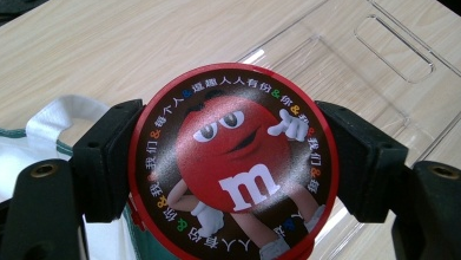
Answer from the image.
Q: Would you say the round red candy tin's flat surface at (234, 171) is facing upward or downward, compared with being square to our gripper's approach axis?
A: Up.
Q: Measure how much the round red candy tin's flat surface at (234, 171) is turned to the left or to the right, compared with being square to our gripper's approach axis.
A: 0°.
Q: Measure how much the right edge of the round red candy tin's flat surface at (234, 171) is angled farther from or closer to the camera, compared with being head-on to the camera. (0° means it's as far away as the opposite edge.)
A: Farther by 5°.
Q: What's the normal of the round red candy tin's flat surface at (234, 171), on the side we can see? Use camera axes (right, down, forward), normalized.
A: x=0.08, y=-0.18, z=-0.98
